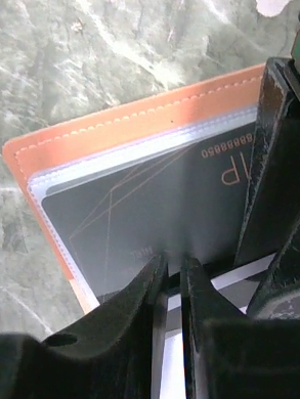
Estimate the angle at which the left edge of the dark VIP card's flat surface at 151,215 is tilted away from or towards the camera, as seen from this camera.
2 degrees towards
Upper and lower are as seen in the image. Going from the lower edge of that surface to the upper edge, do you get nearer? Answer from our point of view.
Yep
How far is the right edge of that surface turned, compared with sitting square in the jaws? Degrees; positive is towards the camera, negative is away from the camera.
-7
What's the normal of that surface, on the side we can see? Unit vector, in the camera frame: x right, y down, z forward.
(0.03, 0.44, -0.90)
